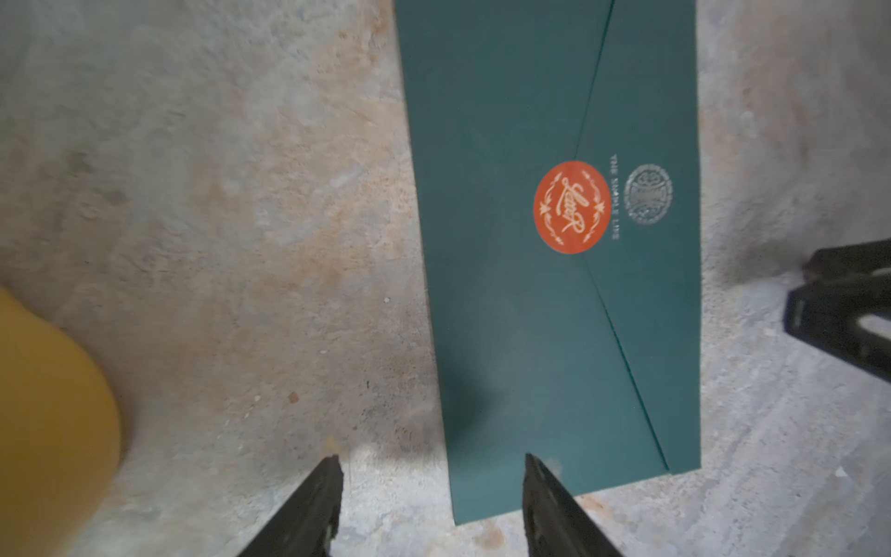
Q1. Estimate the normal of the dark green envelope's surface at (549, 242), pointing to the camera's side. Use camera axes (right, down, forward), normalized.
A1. (0.16, 0.09, -0.98)

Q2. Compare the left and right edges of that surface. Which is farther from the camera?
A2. right

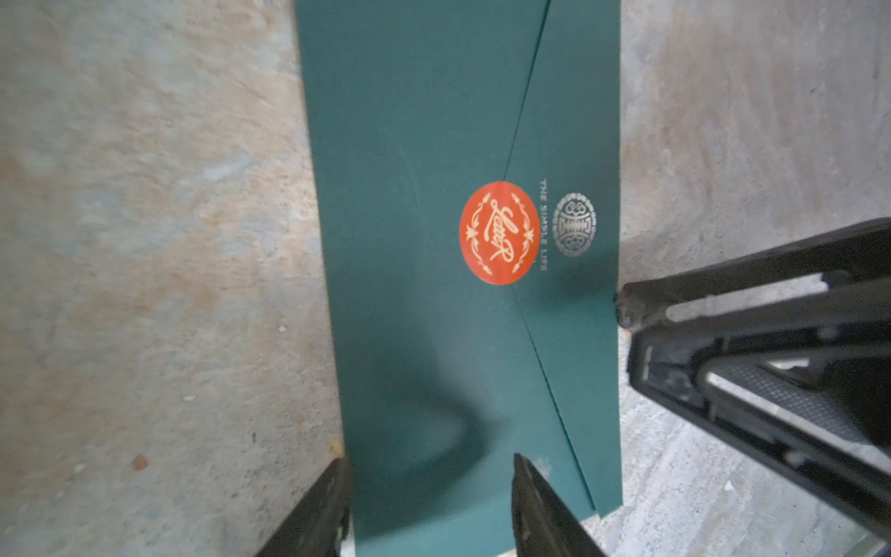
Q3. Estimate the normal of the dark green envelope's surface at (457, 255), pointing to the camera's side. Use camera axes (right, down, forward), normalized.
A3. (0.34, 0.07, -0.94)

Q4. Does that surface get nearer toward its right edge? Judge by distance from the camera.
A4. no

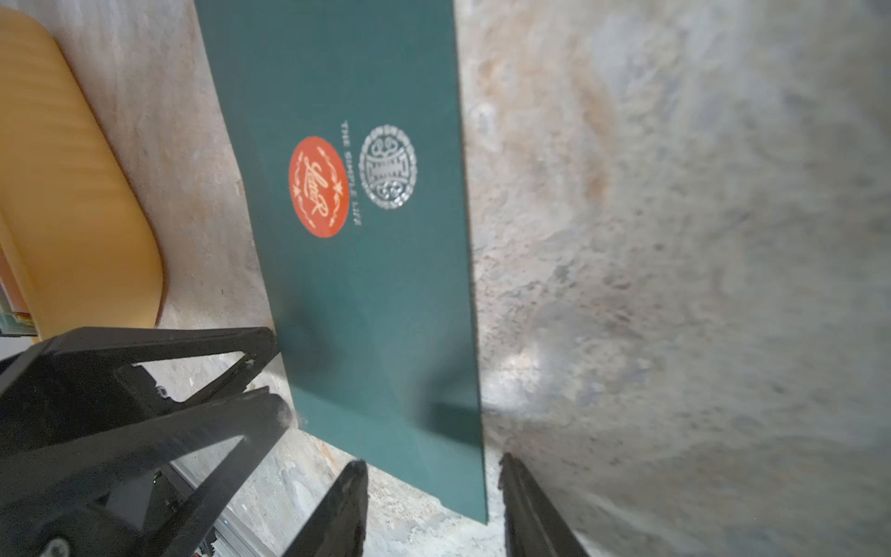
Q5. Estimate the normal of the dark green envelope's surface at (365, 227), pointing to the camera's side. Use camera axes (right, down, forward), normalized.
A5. (-0.52, 0.24, -0.82)

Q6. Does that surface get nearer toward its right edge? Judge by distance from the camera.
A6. yes

